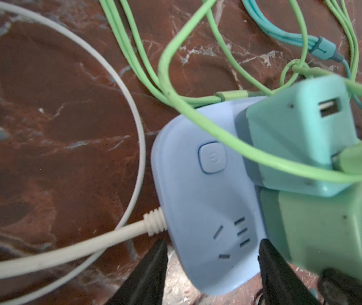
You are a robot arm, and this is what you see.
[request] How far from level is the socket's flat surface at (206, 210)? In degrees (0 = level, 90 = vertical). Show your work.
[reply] Normal (right, down, forward): x=0.19, y=-0.01, z=-0.98
Up: x=0.25, y=-0.03, z=-0.97
Result: 4°
